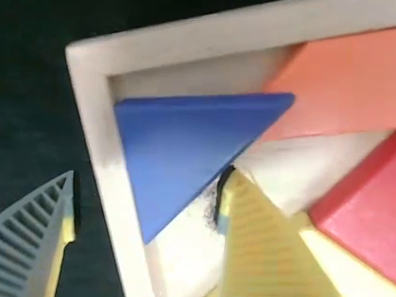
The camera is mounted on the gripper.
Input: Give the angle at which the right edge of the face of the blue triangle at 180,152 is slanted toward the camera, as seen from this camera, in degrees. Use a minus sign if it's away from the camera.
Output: 4
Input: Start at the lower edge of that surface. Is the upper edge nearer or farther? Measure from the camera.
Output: Nearer.
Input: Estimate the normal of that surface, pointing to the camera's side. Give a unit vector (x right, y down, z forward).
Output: x=-0.03, y=0.41, z=-0.91
